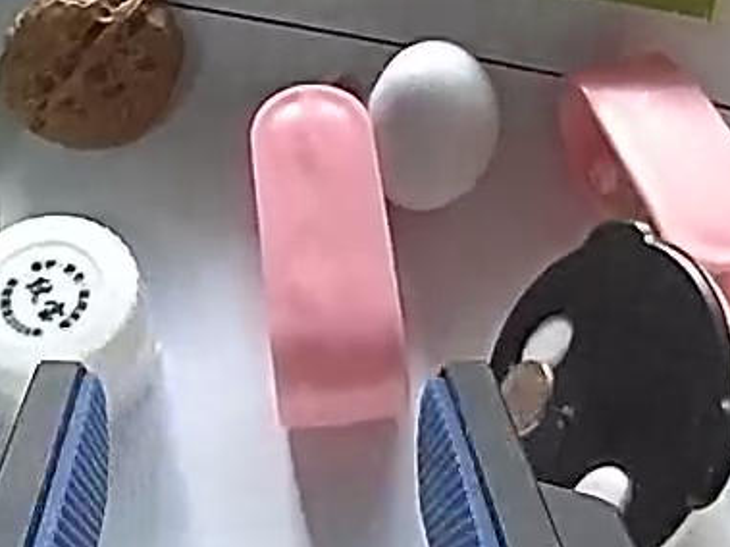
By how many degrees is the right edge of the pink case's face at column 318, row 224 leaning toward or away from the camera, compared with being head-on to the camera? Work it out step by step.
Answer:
Normal (right, down, forward): (-0.02, -0.44, -0.90)
Result: toward by 3 degrees
